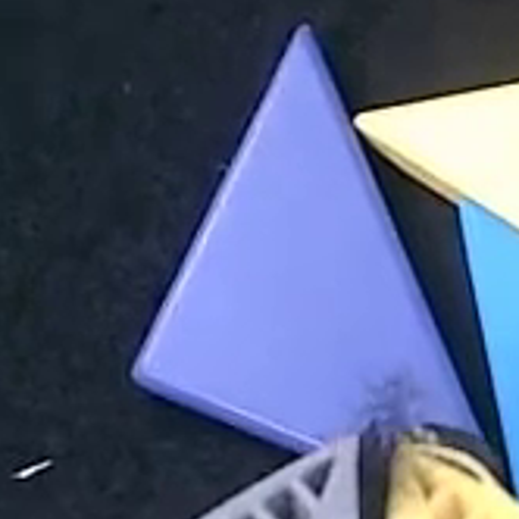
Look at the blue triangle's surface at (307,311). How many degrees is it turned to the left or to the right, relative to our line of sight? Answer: left by 11 deg
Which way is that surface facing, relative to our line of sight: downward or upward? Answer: up
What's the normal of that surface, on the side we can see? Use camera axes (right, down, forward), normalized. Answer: x=-0.21, y=-0.33, z=-0.92
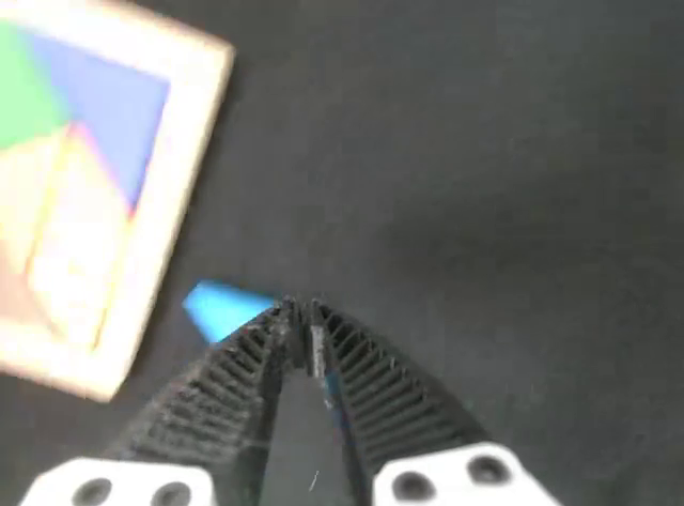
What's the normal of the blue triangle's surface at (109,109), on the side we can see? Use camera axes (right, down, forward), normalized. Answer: x=0.05, y=0.21, z=-0.98
